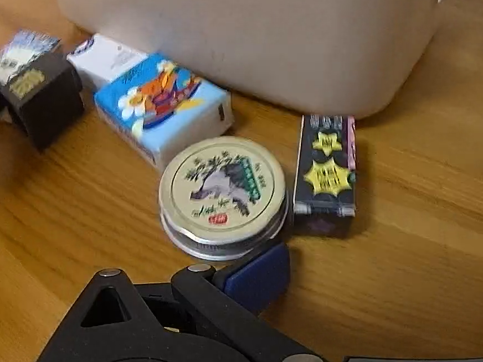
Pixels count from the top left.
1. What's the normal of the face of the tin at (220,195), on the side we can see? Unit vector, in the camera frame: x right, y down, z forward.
(-0.09, -0.61, -0.79)
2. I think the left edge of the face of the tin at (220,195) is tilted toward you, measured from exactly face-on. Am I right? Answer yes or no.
No.
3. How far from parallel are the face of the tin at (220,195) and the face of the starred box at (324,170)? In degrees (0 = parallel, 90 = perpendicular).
2 degrees.
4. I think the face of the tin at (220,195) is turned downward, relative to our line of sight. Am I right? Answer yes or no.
No.
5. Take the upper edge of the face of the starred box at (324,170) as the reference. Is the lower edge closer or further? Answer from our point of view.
Closer.
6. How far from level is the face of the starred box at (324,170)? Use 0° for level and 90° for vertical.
2 degrees.
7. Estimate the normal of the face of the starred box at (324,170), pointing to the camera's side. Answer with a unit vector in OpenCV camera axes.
(-0.12, -0.61, -0.78)
